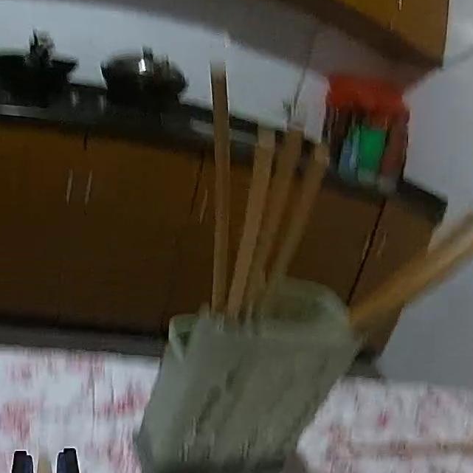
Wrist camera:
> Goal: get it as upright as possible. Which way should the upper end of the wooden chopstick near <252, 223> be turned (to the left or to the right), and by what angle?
Turn it right by 5°.
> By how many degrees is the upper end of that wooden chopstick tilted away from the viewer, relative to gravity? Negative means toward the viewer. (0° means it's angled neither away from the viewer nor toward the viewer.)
-28
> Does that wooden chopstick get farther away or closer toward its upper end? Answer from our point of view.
Closer.
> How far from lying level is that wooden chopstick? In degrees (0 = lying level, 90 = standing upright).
61°.
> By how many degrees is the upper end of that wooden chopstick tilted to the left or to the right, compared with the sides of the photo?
Right by 11°.
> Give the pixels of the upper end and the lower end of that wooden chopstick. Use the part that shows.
<267, 128> and <231, 318>
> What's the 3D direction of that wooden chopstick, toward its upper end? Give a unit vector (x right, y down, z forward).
x=0.14, y=-0.73, z=-0.67
